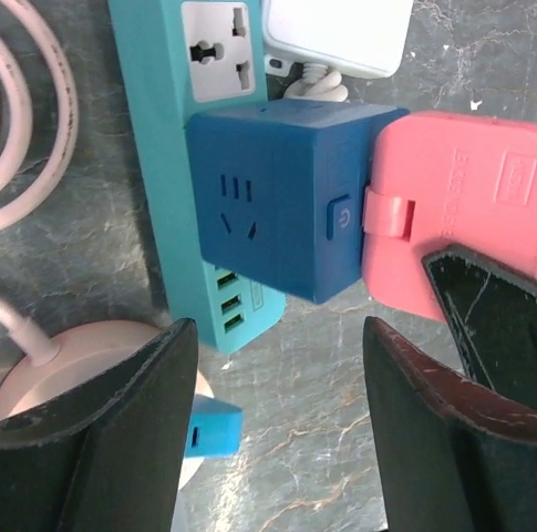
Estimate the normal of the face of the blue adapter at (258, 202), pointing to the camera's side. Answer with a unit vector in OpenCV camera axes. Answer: [-0.60, 0.33, -0.73]
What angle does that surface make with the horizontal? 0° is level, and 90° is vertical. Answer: 65°
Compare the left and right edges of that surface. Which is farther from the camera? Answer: the left edge
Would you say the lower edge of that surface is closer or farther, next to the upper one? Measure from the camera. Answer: farther
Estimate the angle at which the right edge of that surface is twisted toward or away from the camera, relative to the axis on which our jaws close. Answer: 35° toward the camera
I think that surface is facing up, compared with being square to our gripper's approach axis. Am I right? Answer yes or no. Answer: yes
